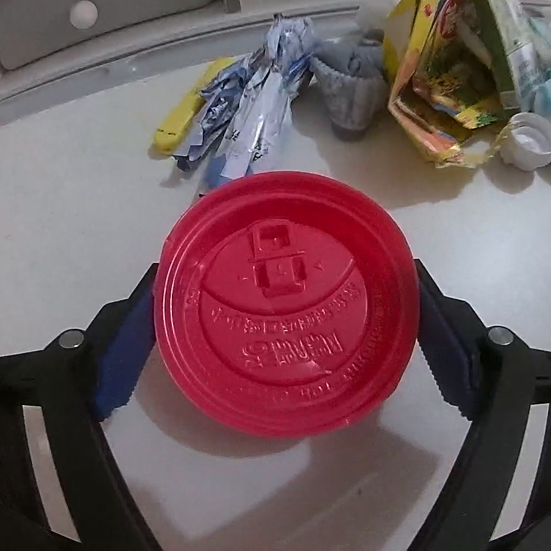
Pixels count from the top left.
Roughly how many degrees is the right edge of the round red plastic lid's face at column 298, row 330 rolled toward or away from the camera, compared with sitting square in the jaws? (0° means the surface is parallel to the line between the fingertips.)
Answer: 1 deg toward the camera.
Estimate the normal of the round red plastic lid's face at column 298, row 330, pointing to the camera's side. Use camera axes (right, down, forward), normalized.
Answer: [-0.02, -0.25, -0.97]
